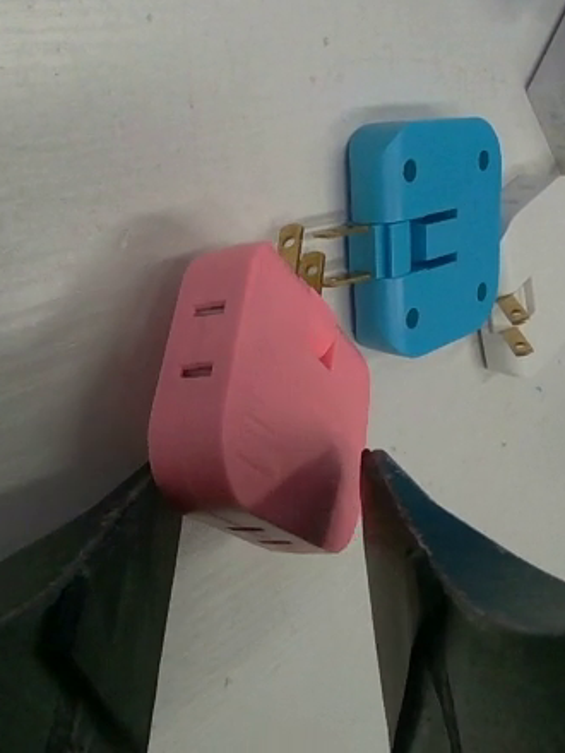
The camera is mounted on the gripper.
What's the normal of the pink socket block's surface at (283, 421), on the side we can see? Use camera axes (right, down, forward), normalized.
(0.82, -0.06, -0.56)
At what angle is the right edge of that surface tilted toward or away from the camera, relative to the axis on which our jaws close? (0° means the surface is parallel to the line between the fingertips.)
57° away
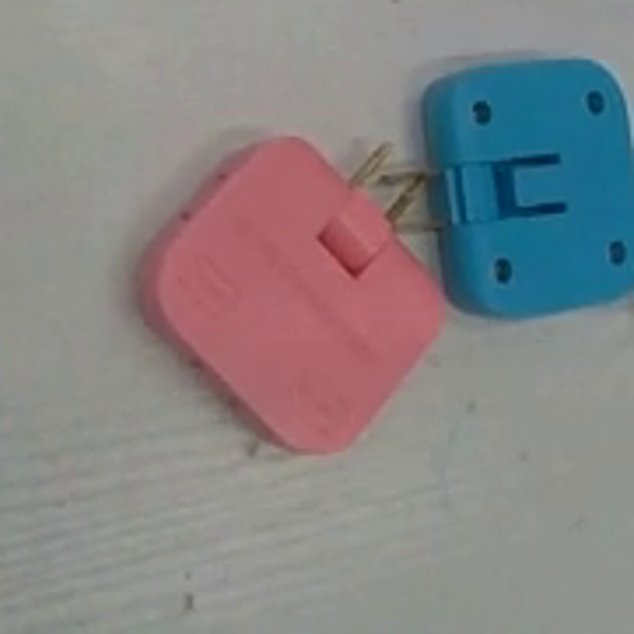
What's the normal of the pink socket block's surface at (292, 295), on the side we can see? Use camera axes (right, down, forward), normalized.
(0.42, 0.02, -0.91)
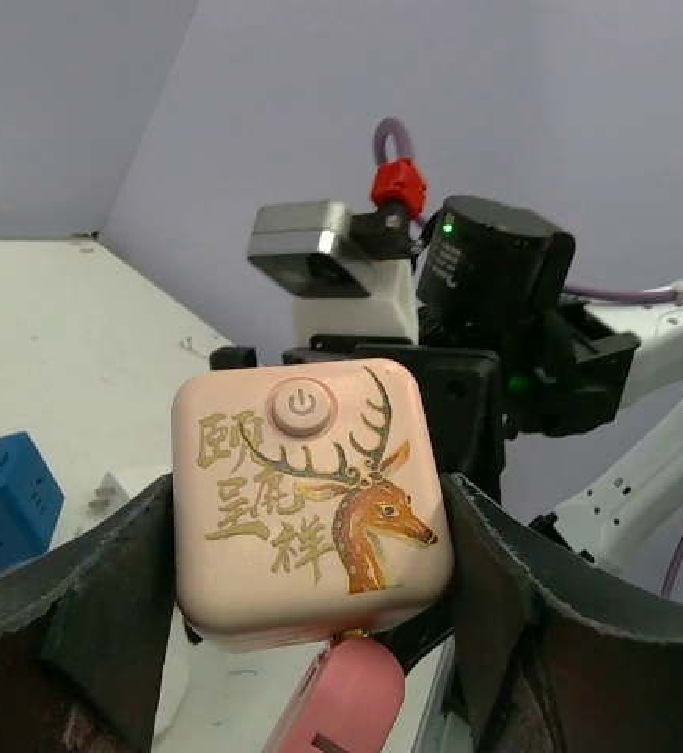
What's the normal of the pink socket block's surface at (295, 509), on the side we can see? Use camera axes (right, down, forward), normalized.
(0.09, -0.45, -0.89)
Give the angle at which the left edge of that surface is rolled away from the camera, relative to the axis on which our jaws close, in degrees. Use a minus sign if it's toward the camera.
-5
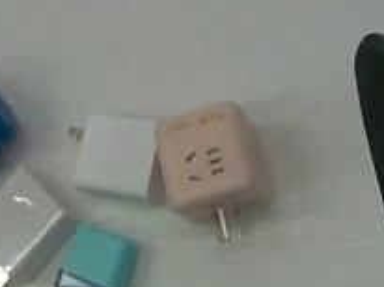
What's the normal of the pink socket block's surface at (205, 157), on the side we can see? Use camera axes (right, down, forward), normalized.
(-0.28, -0.26, -0.92)
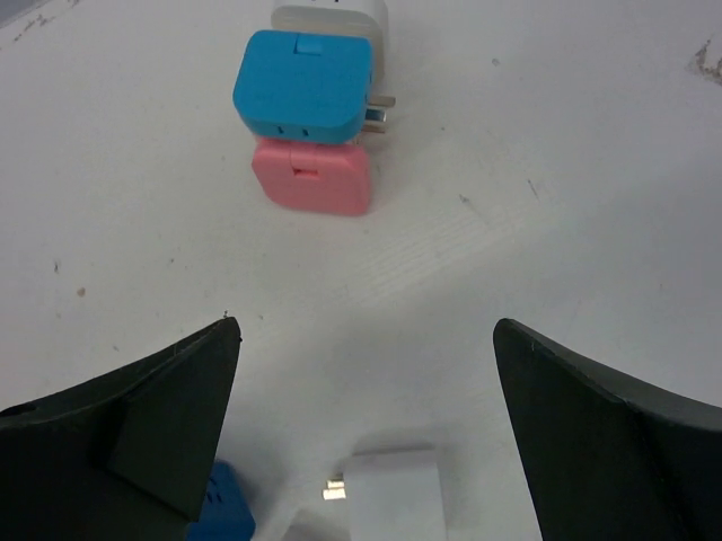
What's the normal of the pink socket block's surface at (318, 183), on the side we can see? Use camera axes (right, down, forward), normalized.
(-0.15, 0.94, -0.30)
